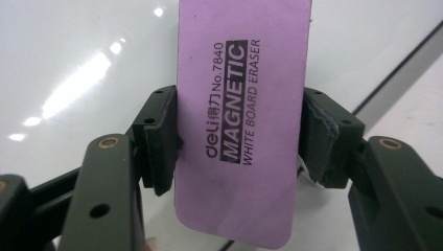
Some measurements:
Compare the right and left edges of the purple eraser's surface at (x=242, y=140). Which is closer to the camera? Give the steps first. Normal (right, down, forward): x=-0.25, y=0.11, z=-0.96
Result: the right edge
